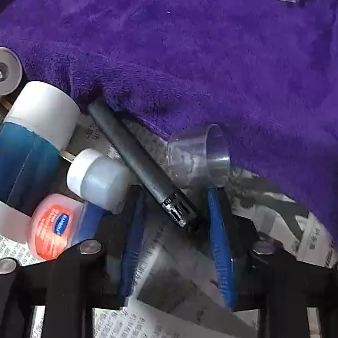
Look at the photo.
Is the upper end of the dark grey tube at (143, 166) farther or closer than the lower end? farther
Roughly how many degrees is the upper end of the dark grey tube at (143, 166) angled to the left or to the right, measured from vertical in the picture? 39 deg to the left
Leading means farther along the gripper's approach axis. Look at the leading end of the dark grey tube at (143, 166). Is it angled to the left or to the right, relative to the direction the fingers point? to the left
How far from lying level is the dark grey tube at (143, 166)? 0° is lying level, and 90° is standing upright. 0 deg
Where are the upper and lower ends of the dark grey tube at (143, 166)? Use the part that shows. (93, 102) and (196, 228)
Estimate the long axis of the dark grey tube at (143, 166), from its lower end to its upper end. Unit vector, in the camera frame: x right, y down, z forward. [-0.62, -0.71, 0.33]
